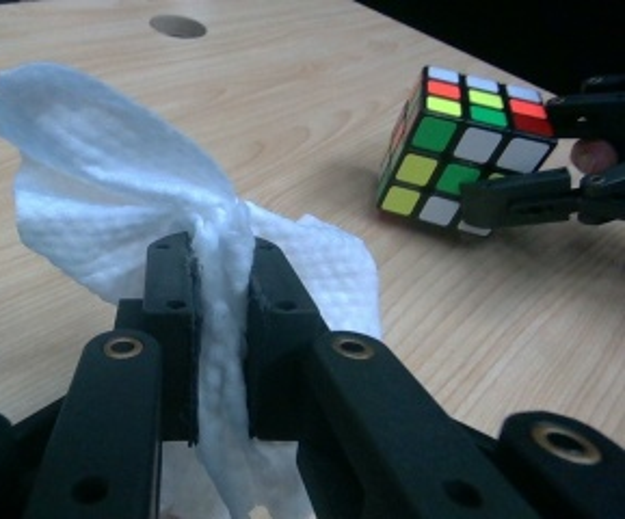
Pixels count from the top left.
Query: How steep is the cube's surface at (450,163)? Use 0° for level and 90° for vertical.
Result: 90°
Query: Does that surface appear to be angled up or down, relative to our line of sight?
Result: down
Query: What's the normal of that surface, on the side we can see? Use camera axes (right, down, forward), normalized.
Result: [-0.16, 0.64, -0.75]
